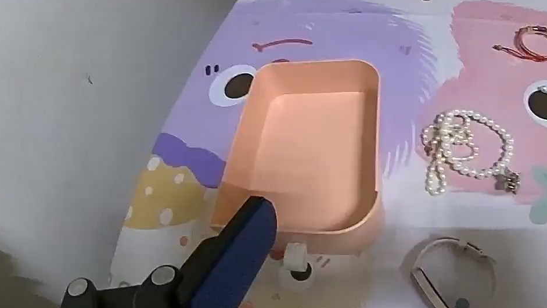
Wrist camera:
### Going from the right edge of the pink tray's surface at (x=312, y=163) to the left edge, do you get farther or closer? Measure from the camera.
farther

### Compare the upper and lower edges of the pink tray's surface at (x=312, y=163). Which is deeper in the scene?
the upper edge

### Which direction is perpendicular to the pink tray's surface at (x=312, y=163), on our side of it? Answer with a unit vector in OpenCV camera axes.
x=-0.32, y=-0.54, z=-0.78

